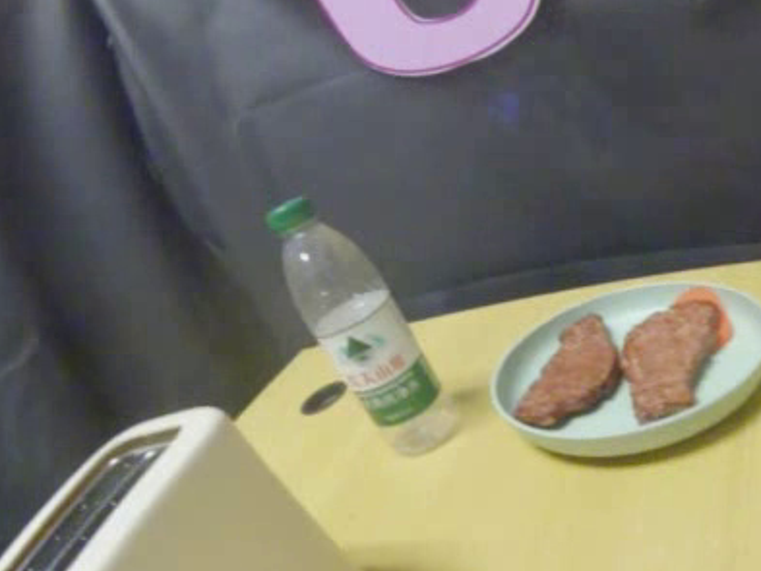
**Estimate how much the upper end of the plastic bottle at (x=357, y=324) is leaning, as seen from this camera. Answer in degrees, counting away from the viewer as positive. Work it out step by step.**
Ends: upper (x=288, y=201); lower (x=432, y=446)
Axis, lower to upper (right, down, forward): [-0.44, -0.89, -0.08]
Result: -8

